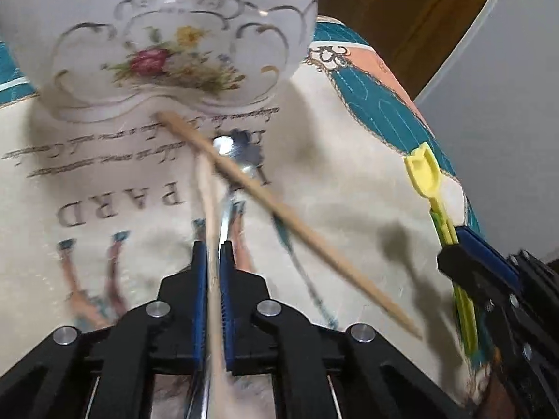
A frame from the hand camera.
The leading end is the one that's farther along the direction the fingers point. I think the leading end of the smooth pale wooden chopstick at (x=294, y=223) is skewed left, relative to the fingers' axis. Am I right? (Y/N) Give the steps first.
Ends: left (x=159, y=110); right (x=423, y=337)
Axis, right to left (right, down, forward): [-0.76, -0.65, 0.00]
Fingers: [-0.23, -0.36, 0.91]
Result: Y

